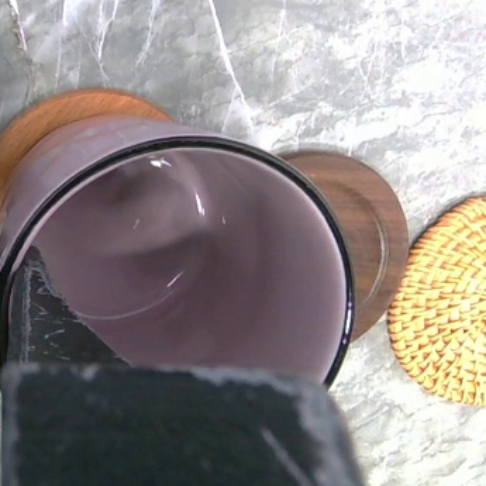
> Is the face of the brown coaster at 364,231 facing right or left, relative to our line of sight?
right
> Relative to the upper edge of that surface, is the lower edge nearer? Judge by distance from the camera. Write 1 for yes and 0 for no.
0
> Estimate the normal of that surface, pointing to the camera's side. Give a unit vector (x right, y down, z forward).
x=0.38, y=0.30, z=-0.88
